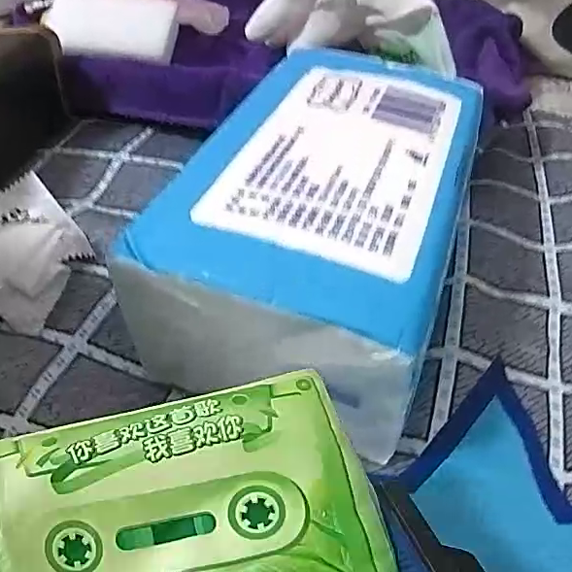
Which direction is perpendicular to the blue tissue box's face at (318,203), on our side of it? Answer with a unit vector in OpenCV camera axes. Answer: (0.02, -0.70, -0.72)
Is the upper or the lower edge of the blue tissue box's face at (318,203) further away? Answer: upper
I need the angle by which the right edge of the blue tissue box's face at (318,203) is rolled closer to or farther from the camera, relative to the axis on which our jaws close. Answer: 7° closer
